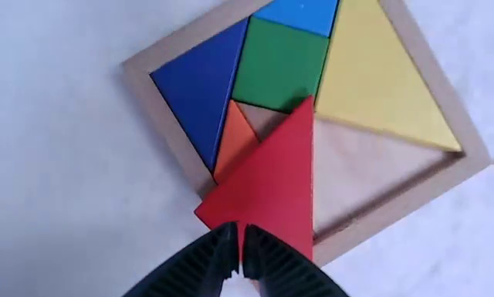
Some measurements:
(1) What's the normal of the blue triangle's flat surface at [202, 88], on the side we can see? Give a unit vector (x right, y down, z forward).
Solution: [0.04, -0.10, -0.99]
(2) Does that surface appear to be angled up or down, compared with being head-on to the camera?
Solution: up
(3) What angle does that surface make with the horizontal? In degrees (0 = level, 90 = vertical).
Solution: 3°
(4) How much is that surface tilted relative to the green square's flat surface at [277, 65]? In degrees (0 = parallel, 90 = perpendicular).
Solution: 2°
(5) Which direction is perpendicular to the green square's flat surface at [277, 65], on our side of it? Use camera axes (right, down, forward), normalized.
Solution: [0.06, -0.08, -1.00]
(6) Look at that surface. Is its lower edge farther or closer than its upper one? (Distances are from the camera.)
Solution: closer
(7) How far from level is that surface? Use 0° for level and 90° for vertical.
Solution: 1°
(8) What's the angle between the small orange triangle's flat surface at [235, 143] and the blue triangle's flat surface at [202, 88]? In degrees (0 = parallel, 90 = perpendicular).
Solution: 2°
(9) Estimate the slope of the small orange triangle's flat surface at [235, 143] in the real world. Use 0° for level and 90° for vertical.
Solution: 2°
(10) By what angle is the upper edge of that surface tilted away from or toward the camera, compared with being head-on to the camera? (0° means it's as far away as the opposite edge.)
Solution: 5° away from the camera
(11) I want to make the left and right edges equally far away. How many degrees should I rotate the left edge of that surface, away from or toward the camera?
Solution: turn it 1° away from the camera
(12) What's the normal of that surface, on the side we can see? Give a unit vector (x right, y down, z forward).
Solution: [0.05, -0.06, -1.00]
